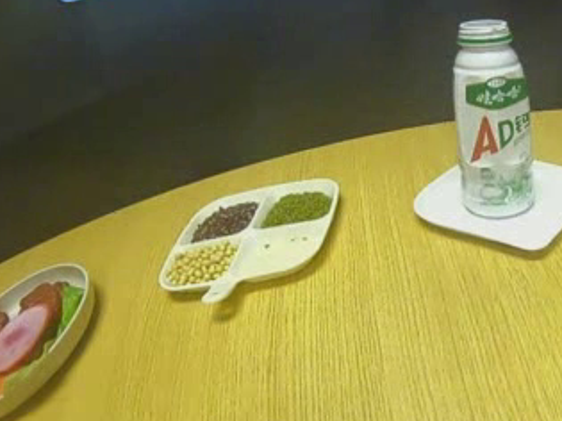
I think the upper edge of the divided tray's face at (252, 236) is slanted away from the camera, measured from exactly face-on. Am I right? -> yes
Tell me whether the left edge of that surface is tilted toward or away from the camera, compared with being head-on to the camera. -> away
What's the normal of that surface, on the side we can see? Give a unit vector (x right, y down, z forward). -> x=-0.29, y=-0.85, z=-0.45
